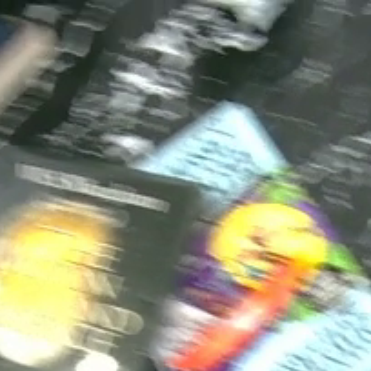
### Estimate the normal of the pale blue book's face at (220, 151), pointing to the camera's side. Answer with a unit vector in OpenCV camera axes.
[-0.12, -0.45, -0.88]

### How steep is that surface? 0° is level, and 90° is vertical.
5 deg

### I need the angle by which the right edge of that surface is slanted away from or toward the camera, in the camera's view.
5 deg toward

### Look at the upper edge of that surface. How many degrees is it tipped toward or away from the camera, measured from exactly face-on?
29 deg away

